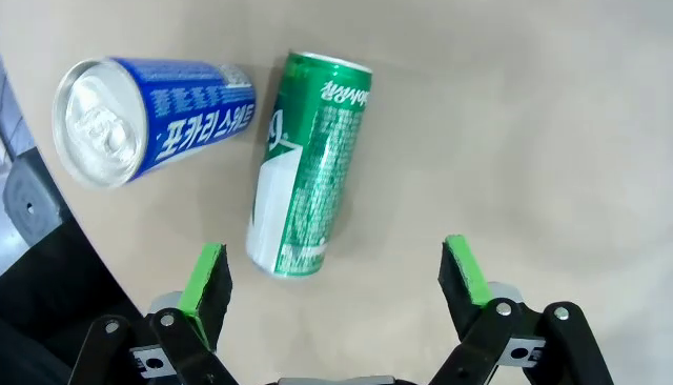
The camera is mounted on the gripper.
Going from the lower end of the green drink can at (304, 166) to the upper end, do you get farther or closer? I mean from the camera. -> closer
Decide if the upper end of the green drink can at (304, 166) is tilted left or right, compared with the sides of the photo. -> right
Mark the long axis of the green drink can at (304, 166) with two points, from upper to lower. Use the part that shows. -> (328, 56) and (281, 277)
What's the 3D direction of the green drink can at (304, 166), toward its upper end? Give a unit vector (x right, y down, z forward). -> (0.22, -0.93, -0.30)
